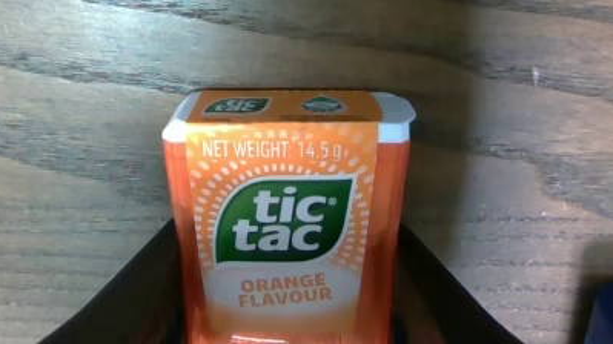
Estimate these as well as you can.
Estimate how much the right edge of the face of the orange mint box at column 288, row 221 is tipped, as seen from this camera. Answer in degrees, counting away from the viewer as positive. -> 2
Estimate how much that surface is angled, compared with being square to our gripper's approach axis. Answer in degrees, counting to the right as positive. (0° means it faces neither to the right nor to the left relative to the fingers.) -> 5
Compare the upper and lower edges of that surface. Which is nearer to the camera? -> The upper edge.
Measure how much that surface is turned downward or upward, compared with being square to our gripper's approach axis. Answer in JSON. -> {"direction": "up", "degrees": 15}
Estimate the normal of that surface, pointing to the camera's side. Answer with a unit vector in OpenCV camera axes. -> x=0.07, y=0.40, z=-0.91
